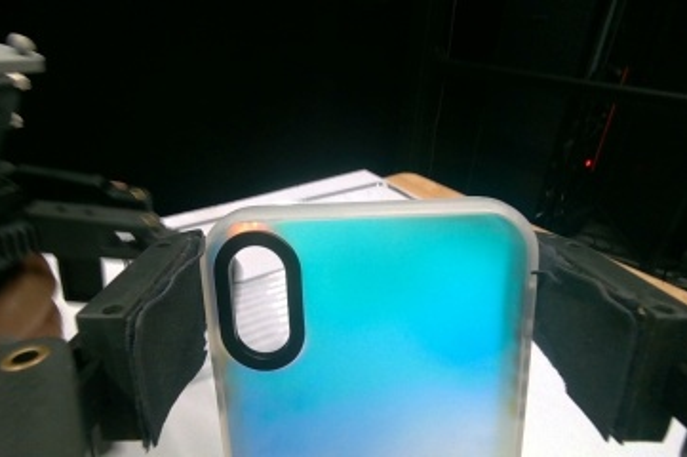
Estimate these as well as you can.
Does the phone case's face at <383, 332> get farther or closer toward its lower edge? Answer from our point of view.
farther

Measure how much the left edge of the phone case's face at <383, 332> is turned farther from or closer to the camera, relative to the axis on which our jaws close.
0°

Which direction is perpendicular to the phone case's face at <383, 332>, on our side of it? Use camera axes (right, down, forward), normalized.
x=0.04, y=0.21, z=-0.98

